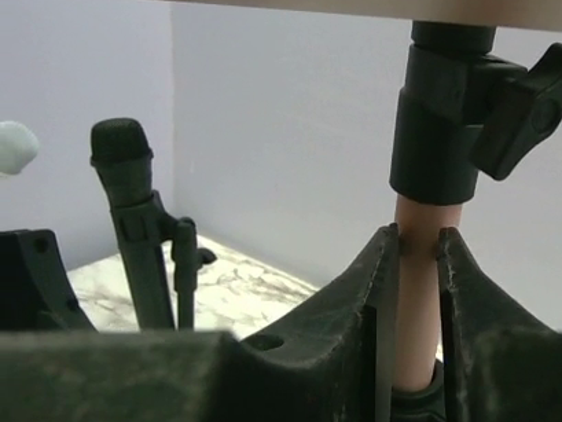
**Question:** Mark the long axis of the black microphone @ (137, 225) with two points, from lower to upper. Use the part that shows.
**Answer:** (158, 332) and (117, 118)

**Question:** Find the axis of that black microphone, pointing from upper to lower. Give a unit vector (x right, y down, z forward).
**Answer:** (0.08, 0.90, 0.42)

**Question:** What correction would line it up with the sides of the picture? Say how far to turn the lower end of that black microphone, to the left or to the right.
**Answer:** Turn it 11° left

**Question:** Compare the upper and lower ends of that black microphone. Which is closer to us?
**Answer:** Upper

